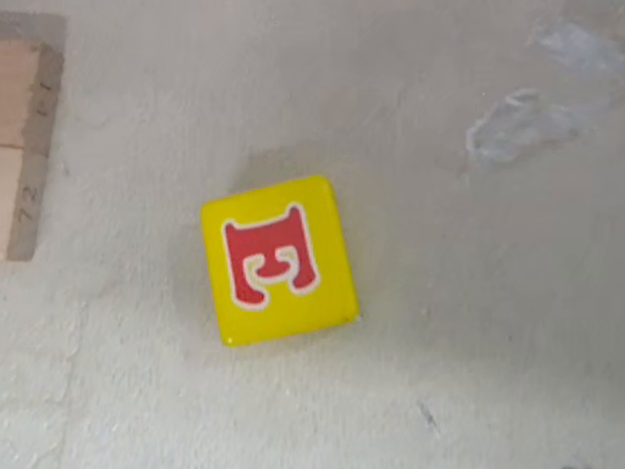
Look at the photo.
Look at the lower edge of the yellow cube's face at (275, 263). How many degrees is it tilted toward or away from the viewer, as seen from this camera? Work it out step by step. Normal (right, down, forward): (-0.10, -0.06, -0.99)
Result: 2 degrees toward
